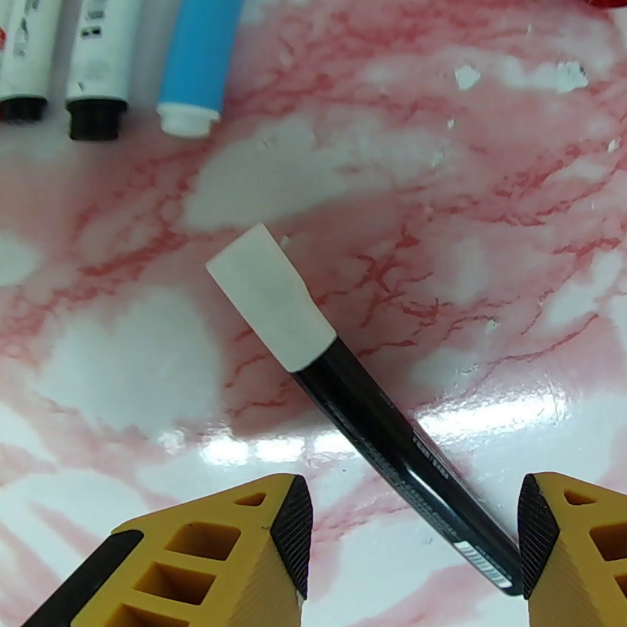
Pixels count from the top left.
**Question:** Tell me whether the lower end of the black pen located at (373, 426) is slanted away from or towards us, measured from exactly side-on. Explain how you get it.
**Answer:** Ends: lower (530, 586); upper (229, 245)
Axis, upper to lower (right, down, forward): (0.60, 0.78, 0.19)
Result: Away from us

